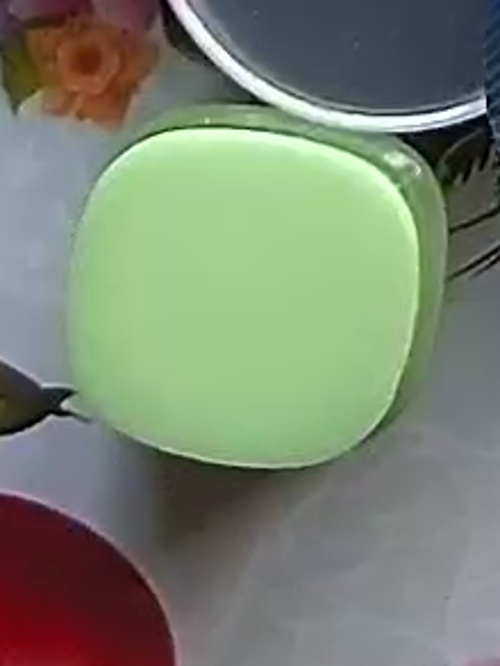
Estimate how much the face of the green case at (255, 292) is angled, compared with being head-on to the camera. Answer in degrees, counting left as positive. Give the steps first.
Normal (right, down, forward): [-0.14, 0.14, -0.98]
Result: 8
